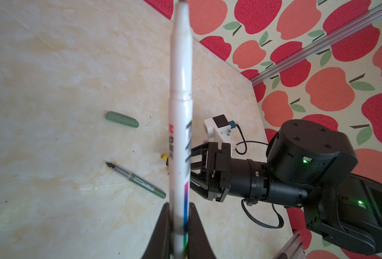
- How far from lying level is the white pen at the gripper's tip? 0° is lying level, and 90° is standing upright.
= 30 degrees
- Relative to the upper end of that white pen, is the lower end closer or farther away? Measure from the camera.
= farther away
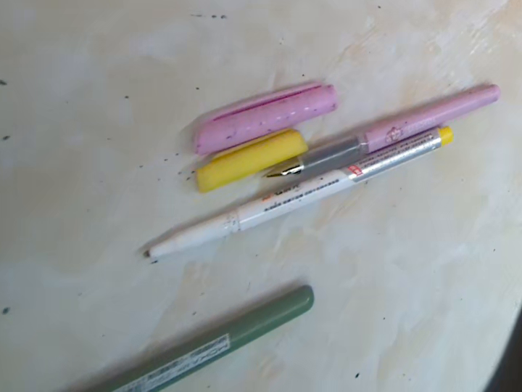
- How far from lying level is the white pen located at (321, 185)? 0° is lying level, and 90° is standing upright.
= 1 degree
